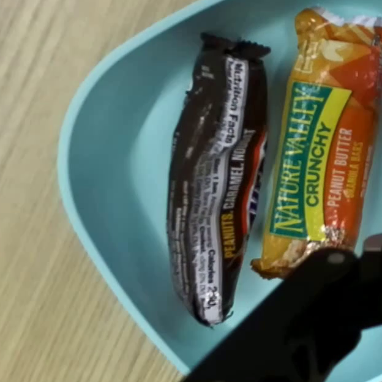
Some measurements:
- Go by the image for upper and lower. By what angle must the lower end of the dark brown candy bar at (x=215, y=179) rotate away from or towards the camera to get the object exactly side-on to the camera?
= turn it towards the camera by 11 degrees
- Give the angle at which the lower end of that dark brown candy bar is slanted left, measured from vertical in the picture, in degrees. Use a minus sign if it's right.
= 6
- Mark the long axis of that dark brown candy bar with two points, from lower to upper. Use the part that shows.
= (x=200, y=325) and (x=229, y=37)
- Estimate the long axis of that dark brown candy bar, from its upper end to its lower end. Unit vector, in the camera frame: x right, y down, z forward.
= [-0.08, 0.98, 0.19]
